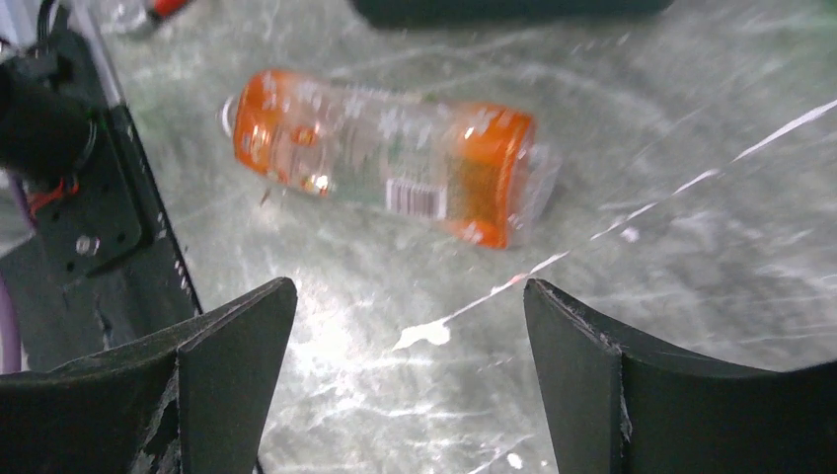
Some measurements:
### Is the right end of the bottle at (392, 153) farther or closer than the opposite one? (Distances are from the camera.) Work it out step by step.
Ends: right (551, 193); left (220, 111)
Axis, left to right (right, down, forward): [0.92, 0.28, -0.29]
Result: Closer.

